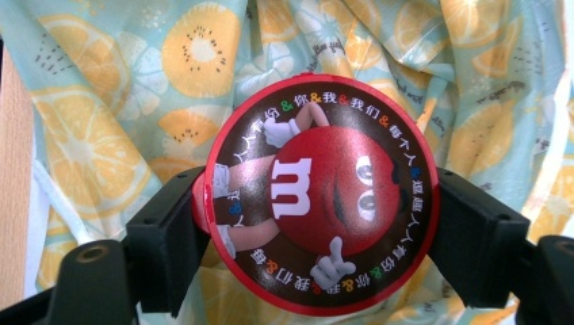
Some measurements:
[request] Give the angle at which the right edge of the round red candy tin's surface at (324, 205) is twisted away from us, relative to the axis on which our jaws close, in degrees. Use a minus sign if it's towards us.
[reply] 3
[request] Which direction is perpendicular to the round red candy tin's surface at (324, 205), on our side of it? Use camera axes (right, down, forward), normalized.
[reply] (0.06, -0.02, -1.00)
